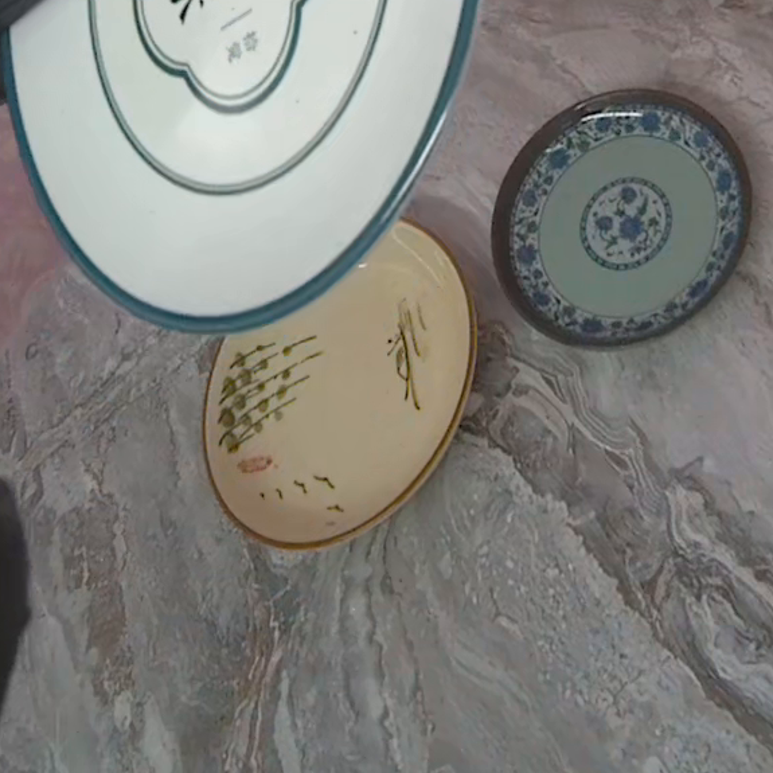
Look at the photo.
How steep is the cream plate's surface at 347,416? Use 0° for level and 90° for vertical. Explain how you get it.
Normal (right, down, forward): x=-0.48, y=-0.35, z=-0.81
Up: x=-0.50, y=-0.35, z=-0.79
Result: 1°

